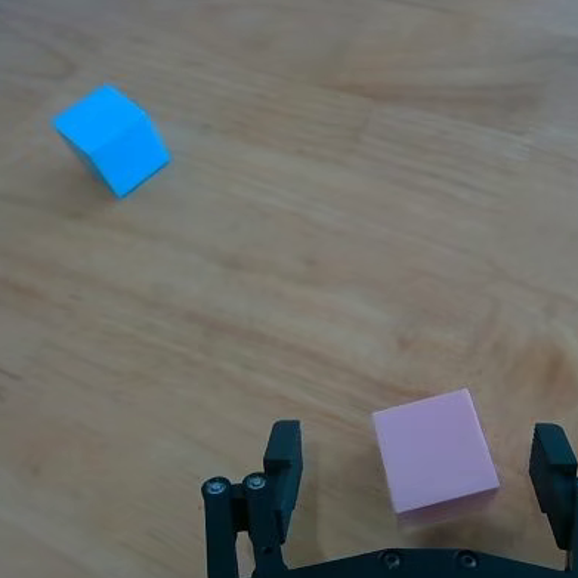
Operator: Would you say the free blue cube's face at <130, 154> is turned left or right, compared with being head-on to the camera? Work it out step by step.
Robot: Normal (right, down, forward): (0.66, 0.57, -0.50)
Result: right
